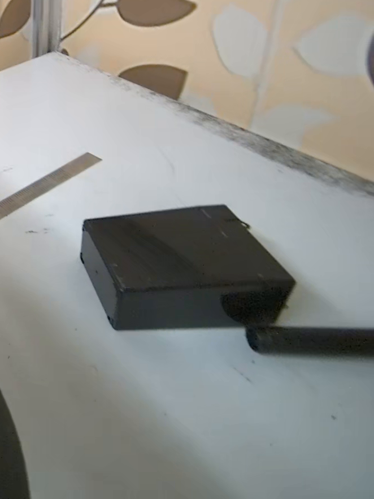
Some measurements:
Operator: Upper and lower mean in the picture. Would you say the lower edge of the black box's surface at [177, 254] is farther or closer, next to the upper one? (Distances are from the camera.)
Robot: closer
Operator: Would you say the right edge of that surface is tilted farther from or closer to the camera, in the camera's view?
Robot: farther
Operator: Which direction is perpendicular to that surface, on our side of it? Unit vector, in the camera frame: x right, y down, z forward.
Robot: [0.24, -0.66, -0.71]
